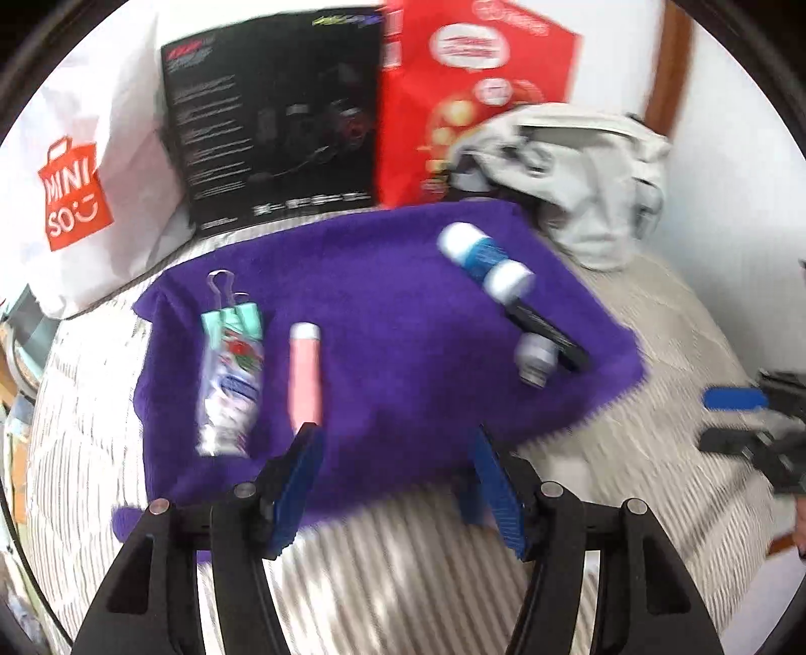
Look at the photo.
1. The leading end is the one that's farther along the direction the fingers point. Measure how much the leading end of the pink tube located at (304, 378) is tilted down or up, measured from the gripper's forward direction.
42° up.
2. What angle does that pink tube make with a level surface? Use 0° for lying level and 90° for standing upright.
0°.
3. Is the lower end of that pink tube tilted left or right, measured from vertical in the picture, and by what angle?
2° right.
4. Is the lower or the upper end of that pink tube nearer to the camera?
Lower.
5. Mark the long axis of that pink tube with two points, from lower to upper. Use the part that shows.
(307, 433) and (304, 322)
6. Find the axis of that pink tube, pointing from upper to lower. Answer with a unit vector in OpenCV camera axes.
[0.18, 0.79, -0.58]
